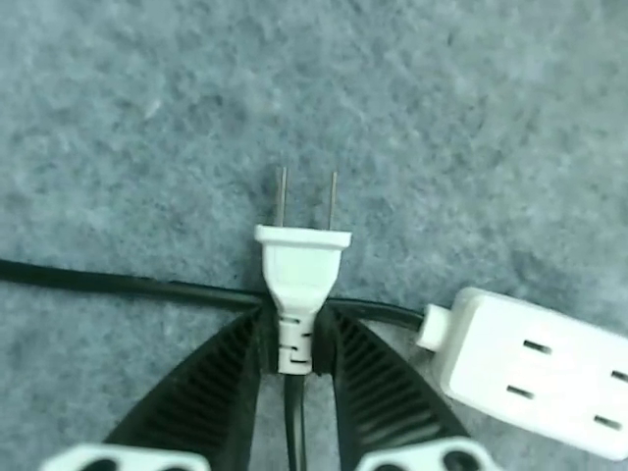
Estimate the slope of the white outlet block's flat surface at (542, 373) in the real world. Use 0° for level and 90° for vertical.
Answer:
5°
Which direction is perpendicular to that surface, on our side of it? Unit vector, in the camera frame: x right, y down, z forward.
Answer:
[0.02, 0.00, -1.00]
